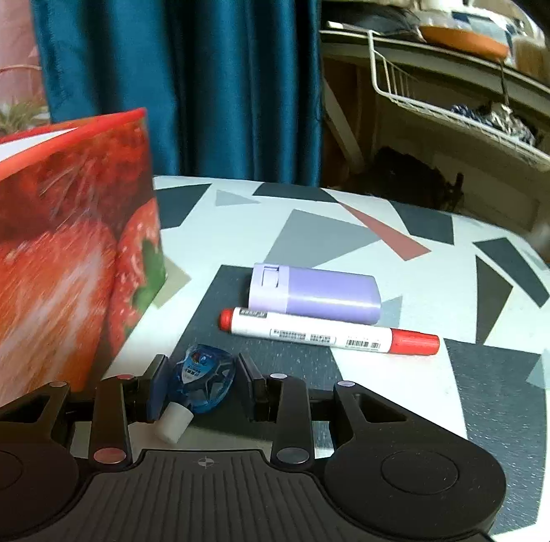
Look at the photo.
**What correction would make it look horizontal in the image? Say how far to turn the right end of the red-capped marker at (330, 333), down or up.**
turn it up by 7°

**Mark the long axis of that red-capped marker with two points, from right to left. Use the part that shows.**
(439, 346) and (219, 318)

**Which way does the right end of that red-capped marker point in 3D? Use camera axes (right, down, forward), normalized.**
x=0.99, y=0.12, z=-0.01

